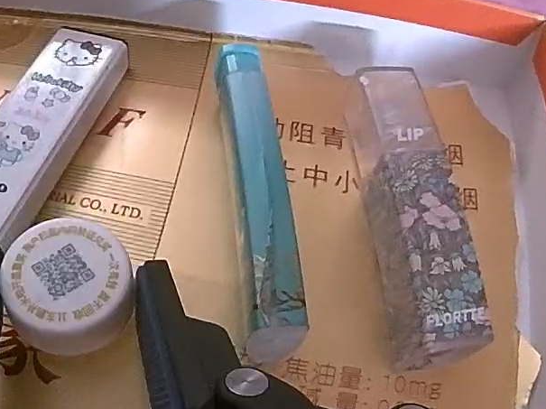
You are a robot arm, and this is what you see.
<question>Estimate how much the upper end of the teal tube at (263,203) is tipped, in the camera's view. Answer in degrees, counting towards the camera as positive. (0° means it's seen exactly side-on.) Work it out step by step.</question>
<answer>Ends: upper (233,43); lower (282,365)
Axis, lower to upper (right, down, forward): [-0.15, -0.85, 0.51]
Result: -34</answer>
